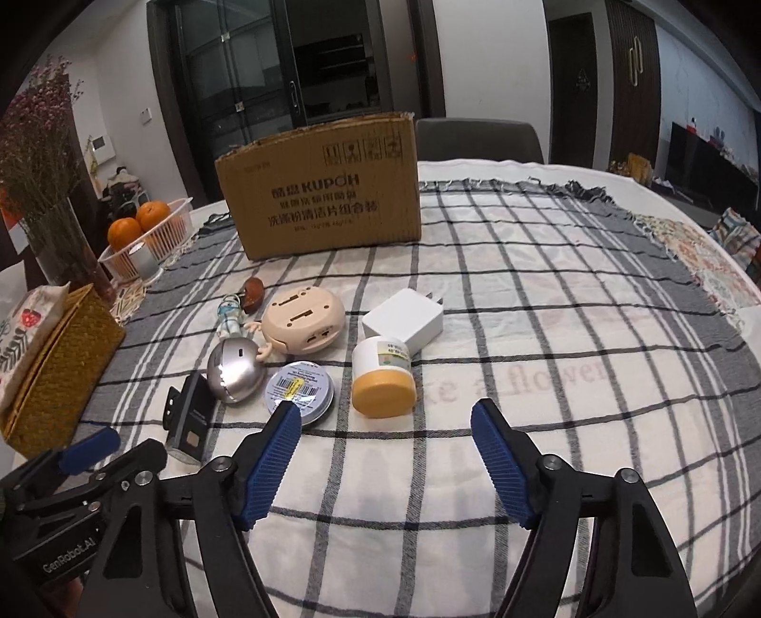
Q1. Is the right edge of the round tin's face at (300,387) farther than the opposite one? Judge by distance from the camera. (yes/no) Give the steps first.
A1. Normal (right, down, forward): (-0.13, -0.73, -0.67)
Result: no

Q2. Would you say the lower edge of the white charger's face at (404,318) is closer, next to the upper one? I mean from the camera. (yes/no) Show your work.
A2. Normal (right, down, forward): (-0.13, -0.74, -0.66)
Result: yes

